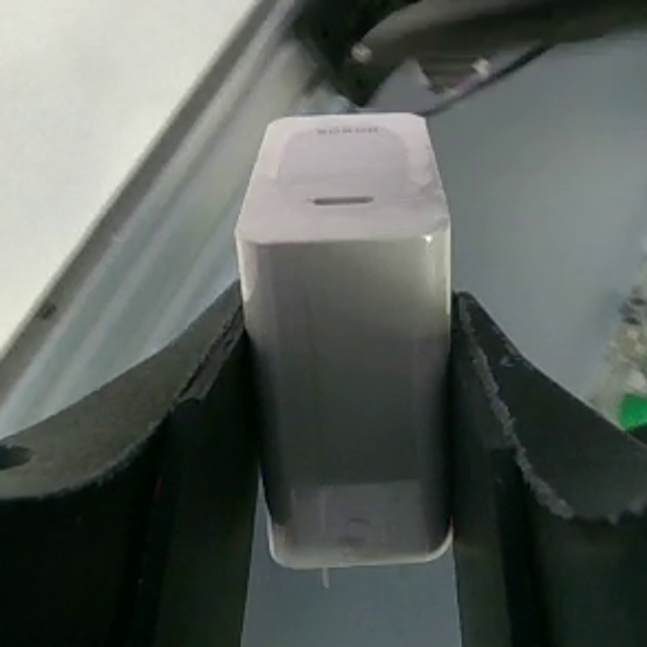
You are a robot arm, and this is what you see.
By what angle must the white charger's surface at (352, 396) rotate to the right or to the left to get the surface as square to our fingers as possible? Turn it 5 degrees left
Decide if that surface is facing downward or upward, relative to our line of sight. Down
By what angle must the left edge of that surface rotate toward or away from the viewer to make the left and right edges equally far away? Turn it 2 degrees away from the viewer
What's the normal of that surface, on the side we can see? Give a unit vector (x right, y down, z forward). (-0.01, 0.48, -0.88)
